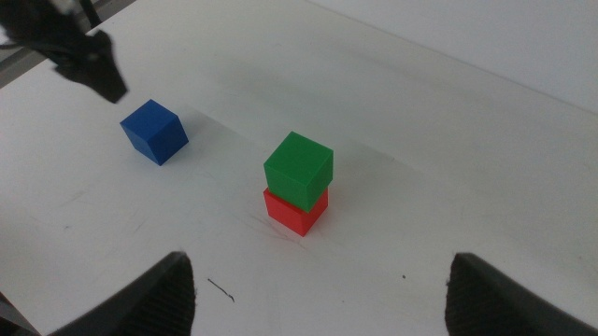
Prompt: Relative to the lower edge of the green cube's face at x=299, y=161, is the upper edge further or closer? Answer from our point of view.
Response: Further

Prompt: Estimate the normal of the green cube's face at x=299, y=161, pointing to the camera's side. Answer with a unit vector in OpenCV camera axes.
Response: x=-0.05, y=-0.53, z=-0.84

